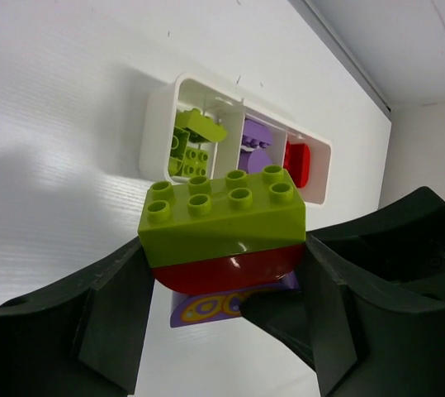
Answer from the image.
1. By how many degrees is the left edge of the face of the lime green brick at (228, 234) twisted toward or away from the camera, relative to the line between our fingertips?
7° toward the camera
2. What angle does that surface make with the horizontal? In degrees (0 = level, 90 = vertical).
44°
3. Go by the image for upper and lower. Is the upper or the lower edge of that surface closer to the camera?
The upper edge
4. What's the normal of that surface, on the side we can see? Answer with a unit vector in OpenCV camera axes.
x=0.07, y=0.46, z=-0.88
